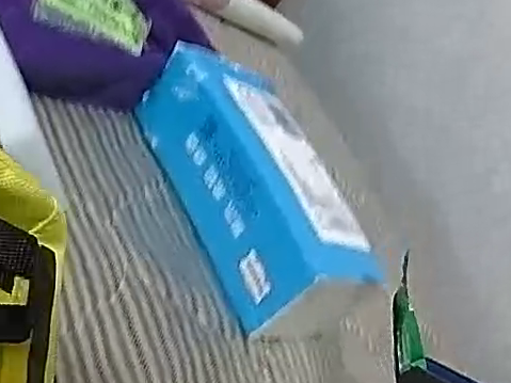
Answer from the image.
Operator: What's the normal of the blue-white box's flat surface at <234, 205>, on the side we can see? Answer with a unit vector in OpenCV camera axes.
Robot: x=-0.63, y=-0.06, z=-0.77
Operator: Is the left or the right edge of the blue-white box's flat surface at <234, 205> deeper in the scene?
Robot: the left edge
